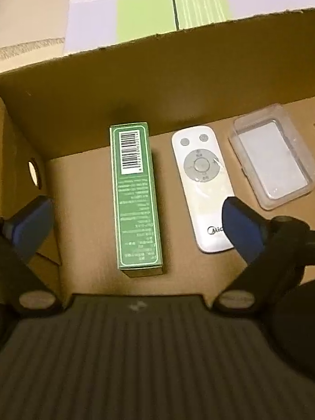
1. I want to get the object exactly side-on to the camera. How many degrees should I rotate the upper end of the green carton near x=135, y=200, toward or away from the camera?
turn it toward the camera by 20 degrees
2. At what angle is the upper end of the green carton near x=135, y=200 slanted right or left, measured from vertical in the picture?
left by 5 degrees
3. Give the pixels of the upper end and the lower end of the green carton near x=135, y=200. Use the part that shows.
x=129, y=122 and x=142, y=276
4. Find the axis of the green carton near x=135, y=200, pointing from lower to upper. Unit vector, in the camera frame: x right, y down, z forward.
x=-0.11, y=-0.95, z=0.29
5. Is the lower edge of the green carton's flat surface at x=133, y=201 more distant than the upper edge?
no
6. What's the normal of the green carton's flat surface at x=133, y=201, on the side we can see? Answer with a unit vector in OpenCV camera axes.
x=-0.06, y=-0.29, z=-0.96
